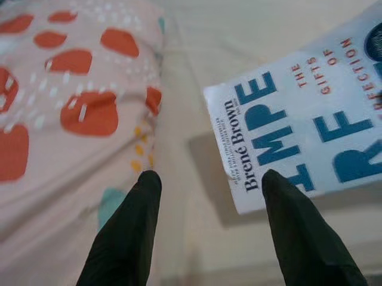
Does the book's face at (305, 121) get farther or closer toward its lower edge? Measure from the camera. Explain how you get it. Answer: Normal (right, down, forward): x=-0.51, y=-0.18, z=-0.84
Result: Closer
